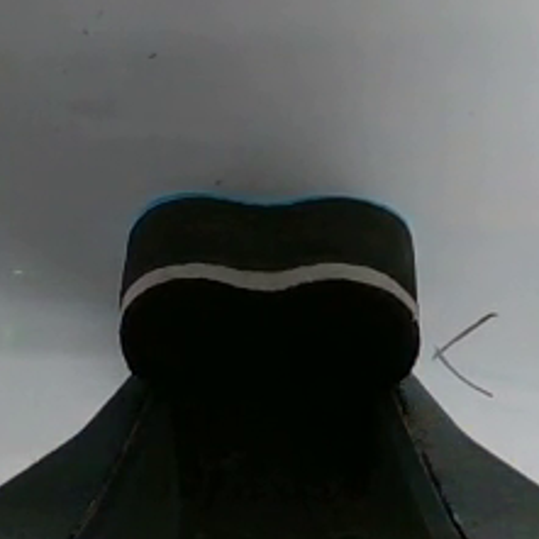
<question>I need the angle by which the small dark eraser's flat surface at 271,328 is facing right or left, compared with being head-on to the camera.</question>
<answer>right by 6 degrees</answer>
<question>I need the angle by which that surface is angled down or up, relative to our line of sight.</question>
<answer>down by 33 degrees</answer>
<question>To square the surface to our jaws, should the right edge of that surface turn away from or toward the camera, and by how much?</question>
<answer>turn it toward the camera by 6 degrees</answer>
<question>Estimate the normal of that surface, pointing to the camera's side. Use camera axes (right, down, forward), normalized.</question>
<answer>(0.08, 0.50, -0.86)</answer>
